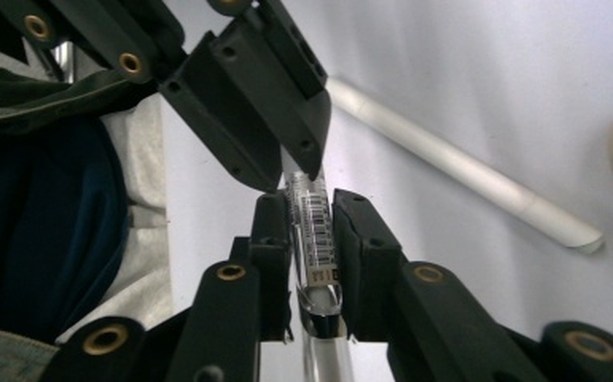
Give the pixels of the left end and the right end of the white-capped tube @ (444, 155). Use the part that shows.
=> (326, 84) and (597, 247)
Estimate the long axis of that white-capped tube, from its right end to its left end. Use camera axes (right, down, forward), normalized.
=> x=-0.75, y=-0.58, z=0.31
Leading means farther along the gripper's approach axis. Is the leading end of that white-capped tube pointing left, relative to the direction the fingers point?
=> yes
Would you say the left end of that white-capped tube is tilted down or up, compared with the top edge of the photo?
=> up
